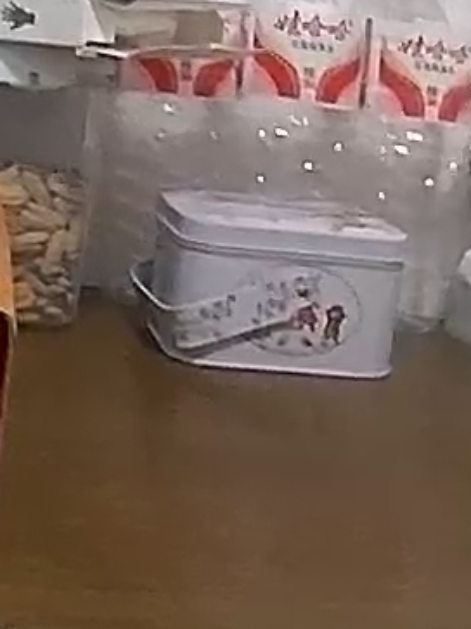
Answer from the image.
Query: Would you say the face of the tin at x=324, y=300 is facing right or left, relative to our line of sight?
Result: right
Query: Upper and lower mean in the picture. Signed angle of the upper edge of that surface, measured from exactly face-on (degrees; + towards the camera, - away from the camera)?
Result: 12
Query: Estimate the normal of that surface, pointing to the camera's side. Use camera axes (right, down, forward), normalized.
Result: [0.27, 0.21, -0.94]
